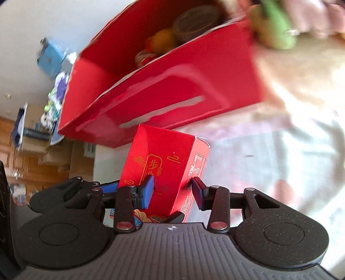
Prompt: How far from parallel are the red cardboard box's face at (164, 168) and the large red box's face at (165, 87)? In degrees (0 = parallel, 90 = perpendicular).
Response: 89°

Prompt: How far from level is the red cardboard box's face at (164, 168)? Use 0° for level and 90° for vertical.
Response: 9°

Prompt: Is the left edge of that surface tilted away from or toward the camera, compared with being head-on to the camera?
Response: away

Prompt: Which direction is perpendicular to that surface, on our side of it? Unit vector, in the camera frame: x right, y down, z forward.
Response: (-0.43, -0.26, -0.87)

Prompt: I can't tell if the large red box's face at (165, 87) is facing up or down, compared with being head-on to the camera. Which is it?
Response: down

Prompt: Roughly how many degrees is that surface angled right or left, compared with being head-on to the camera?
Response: right by 7°

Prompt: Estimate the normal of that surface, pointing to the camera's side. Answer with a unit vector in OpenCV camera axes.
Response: (0.09, 0.94, -0.32)

